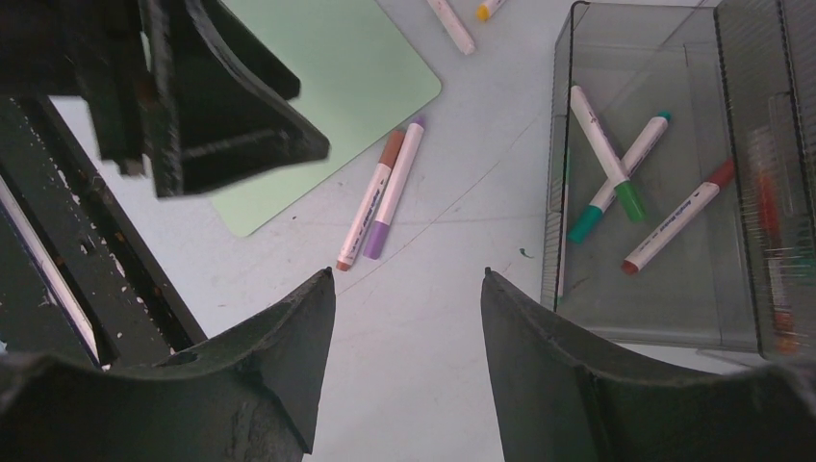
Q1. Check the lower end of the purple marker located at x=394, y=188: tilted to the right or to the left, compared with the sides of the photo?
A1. left

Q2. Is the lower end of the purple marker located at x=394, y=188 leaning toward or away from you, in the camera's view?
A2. toward

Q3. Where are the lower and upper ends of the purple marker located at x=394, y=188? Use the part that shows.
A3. x=369, y=258 and x=421, y=117

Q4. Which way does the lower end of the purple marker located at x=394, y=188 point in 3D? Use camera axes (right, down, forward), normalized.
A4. (-0.34, 0.94, -0.08)

